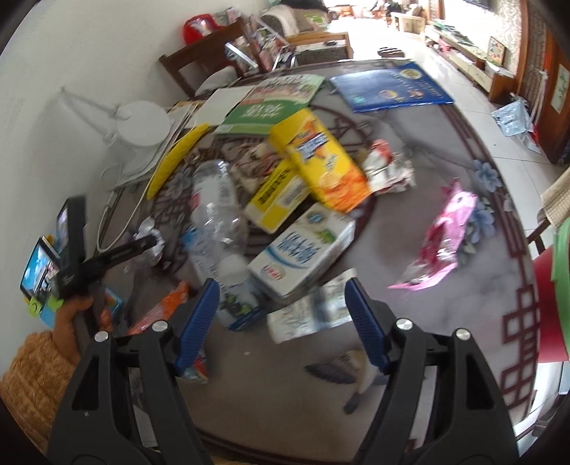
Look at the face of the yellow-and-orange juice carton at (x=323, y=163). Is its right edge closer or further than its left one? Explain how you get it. Normal (right, down, forward): x=0.11, y=0.02, z=-0.99
Result: further
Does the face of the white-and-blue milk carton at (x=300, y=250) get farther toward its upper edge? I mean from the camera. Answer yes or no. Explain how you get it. Normal (right, down, forward): x=-0.16, y=-0.63, z=-0.76
Result: yes
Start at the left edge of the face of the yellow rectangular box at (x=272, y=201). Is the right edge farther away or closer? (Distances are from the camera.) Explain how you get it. Normal (right, down, forward): x=-0.24, y=-0.41, z=-0.88
Result: closer
